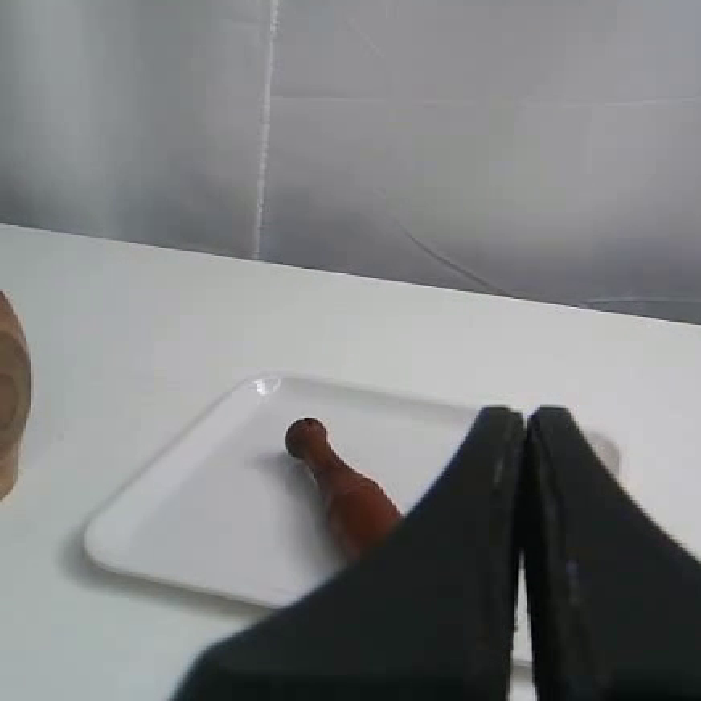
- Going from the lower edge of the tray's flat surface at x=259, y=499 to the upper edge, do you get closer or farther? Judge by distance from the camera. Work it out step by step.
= Normal (right, down, forward): x=0.03, y=-0.88, z=-0.48
Result: farther
